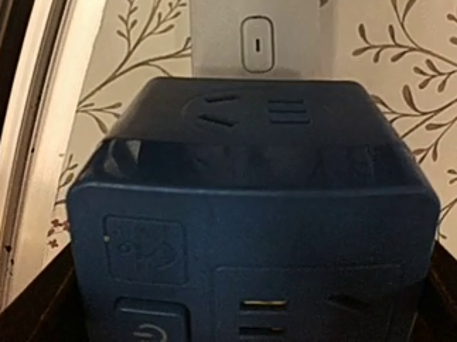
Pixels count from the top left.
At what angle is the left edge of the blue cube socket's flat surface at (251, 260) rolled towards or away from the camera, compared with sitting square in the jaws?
1 degree away
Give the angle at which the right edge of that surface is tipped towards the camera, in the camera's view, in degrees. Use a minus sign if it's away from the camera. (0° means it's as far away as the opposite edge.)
0
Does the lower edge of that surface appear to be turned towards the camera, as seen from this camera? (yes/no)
no
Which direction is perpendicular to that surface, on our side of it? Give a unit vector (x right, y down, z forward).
x=-0.05, y=0.40, z=-0.92
